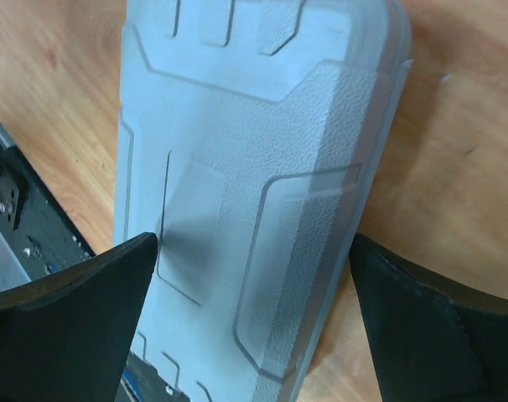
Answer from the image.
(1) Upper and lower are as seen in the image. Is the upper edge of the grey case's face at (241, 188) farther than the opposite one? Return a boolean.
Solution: false
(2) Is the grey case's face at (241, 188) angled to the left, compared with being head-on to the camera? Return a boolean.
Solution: true
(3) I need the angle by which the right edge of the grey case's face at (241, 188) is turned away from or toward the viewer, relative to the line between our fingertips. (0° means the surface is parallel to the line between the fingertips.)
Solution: toward by 32°
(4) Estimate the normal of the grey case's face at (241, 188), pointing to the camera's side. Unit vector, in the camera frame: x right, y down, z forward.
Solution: x=-0.56, y=0.19, z=-0.81
